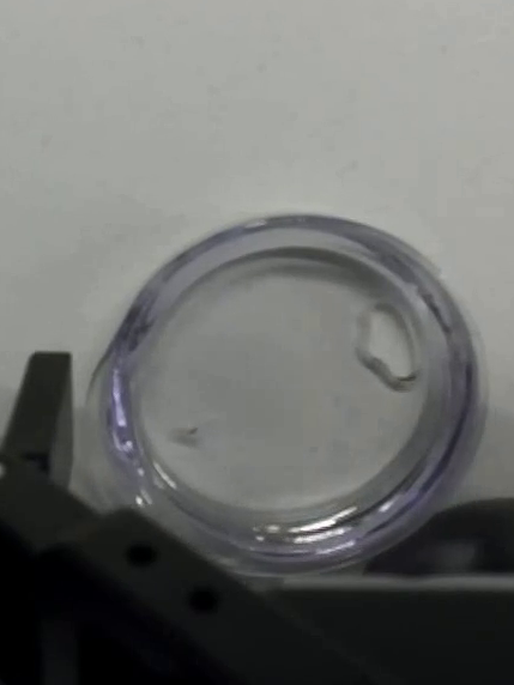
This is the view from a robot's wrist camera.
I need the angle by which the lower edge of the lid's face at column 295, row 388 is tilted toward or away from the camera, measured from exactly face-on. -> away by 22 degrees
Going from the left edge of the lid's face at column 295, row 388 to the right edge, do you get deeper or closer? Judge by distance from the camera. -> deeper
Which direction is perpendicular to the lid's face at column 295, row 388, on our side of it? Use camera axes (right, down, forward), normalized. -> (0.14, 0.32, -0.94)
